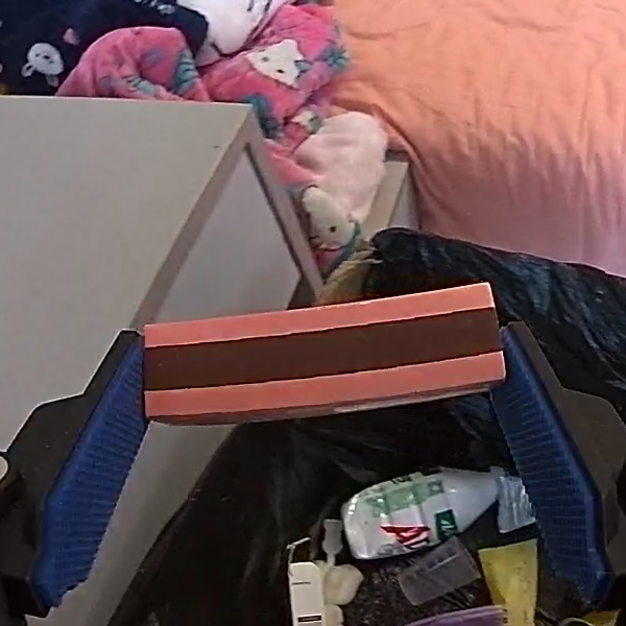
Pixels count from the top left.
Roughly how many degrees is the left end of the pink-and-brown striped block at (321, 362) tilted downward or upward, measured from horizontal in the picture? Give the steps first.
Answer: Ends: left (142, 382); right (499, 332)
Result: Down by 8 degrees
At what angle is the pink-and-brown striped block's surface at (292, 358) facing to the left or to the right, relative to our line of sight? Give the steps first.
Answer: Normal (right, down, forward): (-0.13, -0.27, -0.96)
Result: Left by 9 degrees
